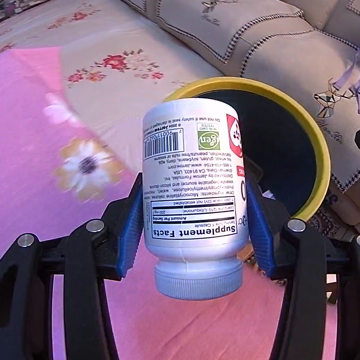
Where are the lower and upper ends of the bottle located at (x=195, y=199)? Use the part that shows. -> (x=199, y=299) and (x=191, y=98)
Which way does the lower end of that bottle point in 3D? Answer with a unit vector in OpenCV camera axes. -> [0.02, 0.99, -0.16]
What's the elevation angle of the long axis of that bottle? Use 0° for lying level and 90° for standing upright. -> 15 deg.
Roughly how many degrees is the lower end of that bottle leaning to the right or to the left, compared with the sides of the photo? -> Right by 2 deg.
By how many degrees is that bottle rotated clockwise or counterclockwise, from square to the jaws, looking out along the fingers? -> CCW by 3 deg.
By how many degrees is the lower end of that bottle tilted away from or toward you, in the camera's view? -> Toward by 5 deg.
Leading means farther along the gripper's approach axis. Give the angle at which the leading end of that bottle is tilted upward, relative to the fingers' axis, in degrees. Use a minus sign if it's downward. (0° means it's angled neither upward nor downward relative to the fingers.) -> 52
